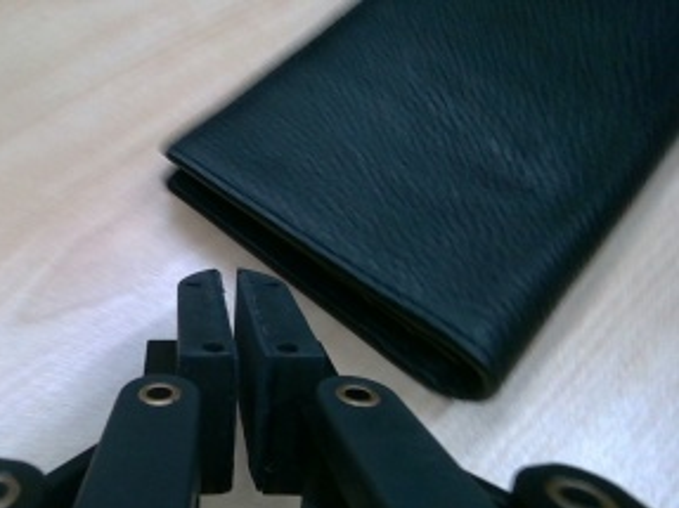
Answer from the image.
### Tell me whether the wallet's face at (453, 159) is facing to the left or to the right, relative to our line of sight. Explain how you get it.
Normal (right, down, forward): (0.22, -0.54, -0.81)
Result: Right

